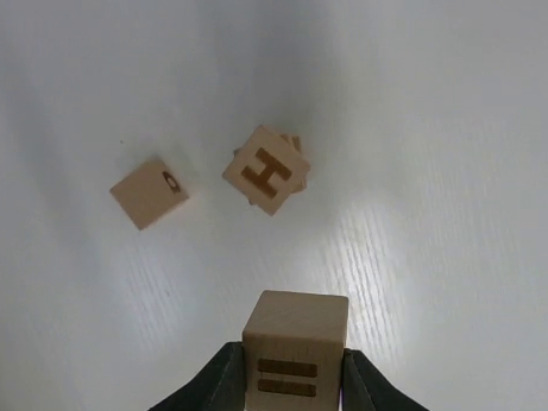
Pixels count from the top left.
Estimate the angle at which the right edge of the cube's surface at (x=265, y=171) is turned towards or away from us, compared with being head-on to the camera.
Towards by 5°
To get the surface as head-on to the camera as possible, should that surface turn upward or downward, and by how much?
Turn it up by 3°
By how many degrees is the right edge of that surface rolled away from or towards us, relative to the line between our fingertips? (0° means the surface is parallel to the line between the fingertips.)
Towards by 2°
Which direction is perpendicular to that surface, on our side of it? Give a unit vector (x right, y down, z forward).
(-0.08, 0.12, -0.99)
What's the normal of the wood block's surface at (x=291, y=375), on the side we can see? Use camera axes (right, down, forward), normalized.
(-0.20, 0.26, -0.94)
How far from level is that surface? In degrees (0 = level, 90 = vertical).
11°
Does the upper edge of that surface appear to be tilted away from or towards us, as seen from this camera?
Towards
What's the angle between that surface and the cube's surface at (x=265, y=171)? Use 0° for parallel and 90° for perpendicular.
11°
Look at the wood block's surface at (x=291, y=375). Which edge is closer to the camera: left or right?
Right
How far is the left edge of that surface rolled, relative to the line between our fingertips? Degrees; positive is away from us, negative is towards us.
9
